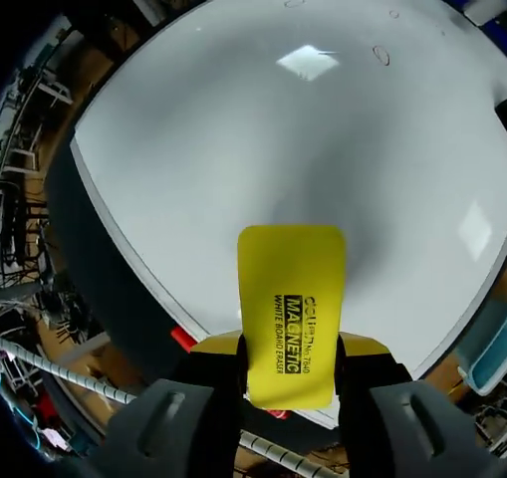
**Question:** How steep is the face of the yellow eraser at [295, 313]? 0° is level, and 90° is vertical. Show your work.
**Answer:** Normal (right, down, forward): [-0.17, -0.01, -0.99]
Up: [-0.20, 0.02, -0.98]
Result: 3 degrees

